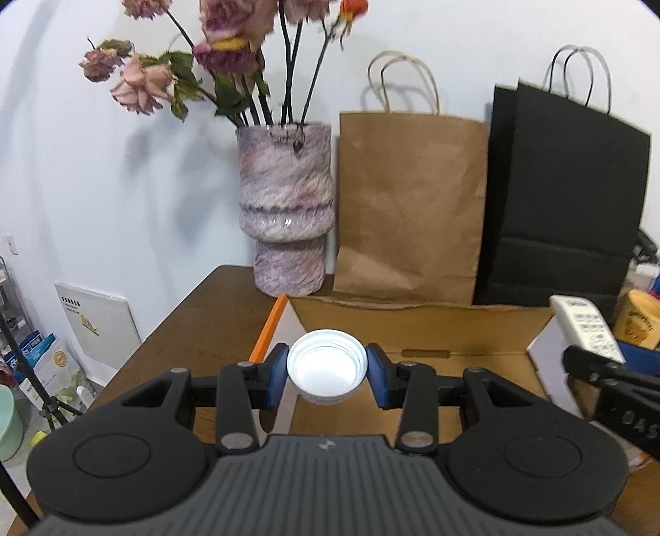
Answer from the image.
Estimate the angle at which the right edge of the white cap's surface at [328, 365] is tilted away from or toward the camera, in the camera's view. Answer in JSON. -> {"direction": "none", "degrees": 0}
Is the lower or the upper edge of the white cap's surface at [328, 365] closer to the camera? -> The lower edge.
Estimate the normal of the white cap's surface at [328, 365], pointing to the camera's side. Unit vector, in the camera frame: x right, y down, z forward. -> [0.01, -0.72, -0.70]
